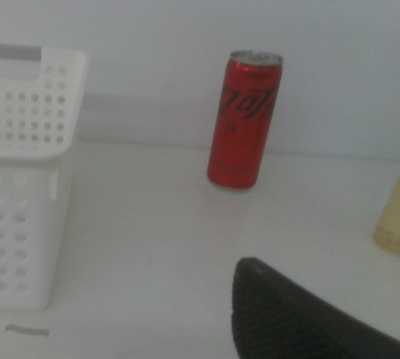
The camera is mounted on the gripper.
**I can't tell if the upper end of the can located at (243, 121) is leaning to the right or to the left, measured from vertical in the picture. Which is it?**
Right.

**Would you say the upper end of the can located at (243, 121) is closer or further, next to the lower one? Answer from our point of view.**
Closer.

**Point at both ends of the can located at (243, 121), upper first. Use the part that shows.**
(260, 51) and (228, 188)

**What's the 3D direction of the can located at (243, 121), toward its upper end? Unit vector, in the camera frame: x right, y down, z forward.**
x=0.14, y=-0.82, z=-0.56

